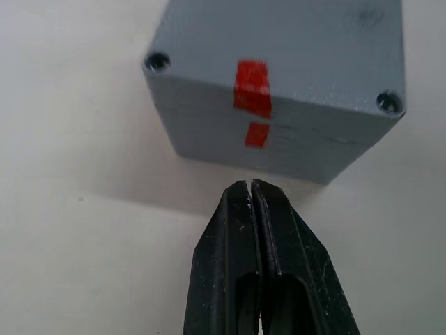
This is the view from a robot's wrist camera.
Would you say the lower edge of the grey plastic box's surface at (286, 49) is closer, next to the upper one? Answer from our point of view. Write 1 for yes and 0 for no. 1
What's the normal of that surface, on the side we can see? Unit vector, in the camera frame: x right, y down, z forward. x=0.04, y=-0.38, z=-0.92
